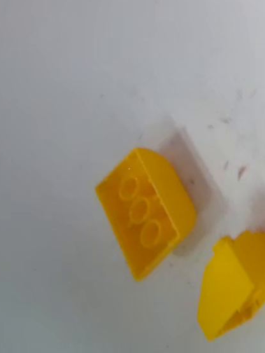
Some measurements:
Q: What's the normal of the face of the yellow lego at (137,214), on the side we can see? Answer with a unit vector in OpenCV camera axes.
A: x=-0.71, y=-0.05, z=-0.70
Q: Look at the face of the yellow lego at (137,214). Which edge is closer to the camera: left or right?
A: right
